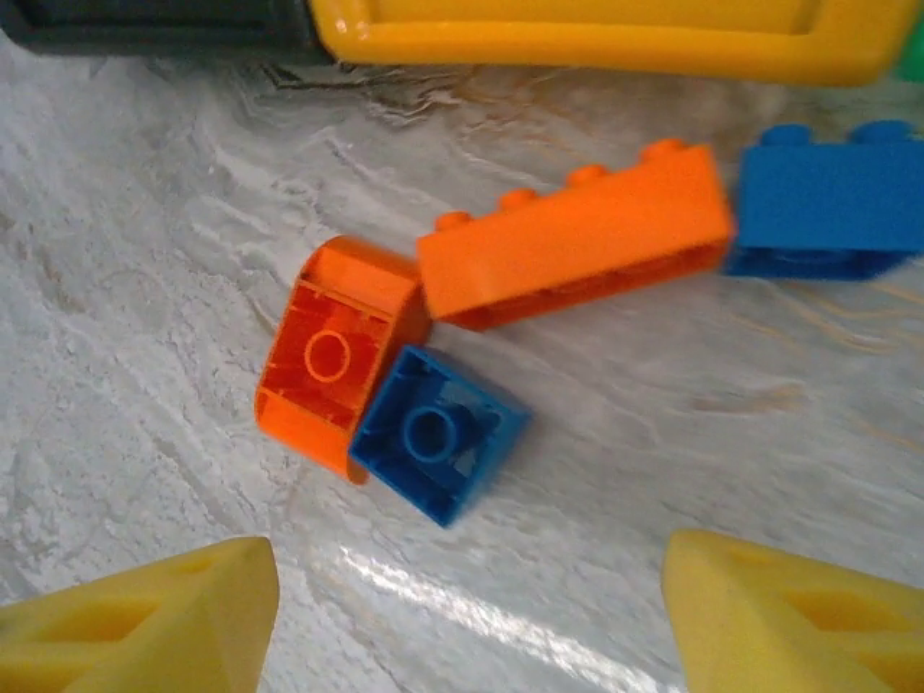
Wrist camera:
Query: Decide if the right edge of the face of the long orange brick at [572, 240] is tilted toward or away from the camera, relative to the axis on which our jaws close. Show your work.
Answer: Normal (right, down, forward): (-0.34, -0.07, -0.94)
Line between the fingertips: (1.00, -0.02, -0.01)
Result: toward
